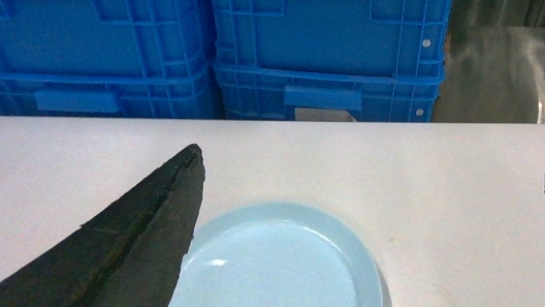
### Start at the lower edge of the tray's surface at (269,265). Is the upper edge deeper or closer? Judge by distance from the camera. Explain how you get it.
Normal (right, down, forward): (-0.07, -0.76, -0.65)
Result: deeper

